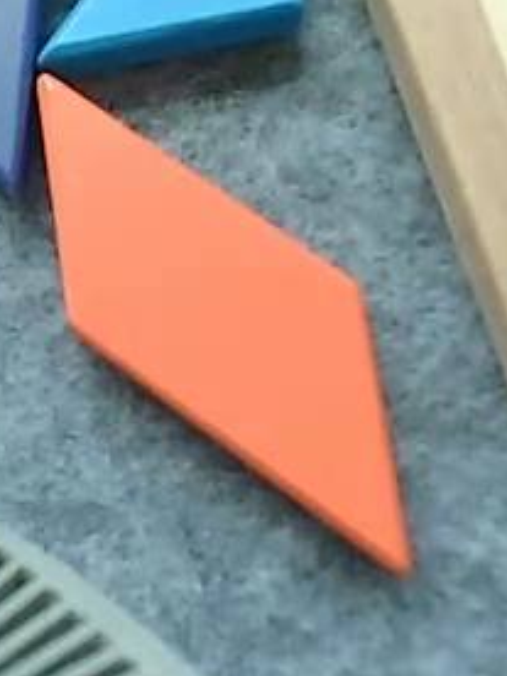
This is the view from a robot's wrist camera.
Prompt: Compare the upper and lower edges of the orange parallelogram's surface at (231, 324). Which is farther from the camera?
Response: the upper edge

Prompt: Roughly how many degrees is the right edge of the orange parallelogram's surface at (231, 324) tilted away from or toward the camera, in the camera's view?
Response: 3 deg away from the camera

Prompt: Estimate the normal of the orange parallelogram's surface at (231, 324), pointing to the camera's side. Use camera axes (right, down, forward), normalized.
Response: [0.07, -0.13, -0.99]

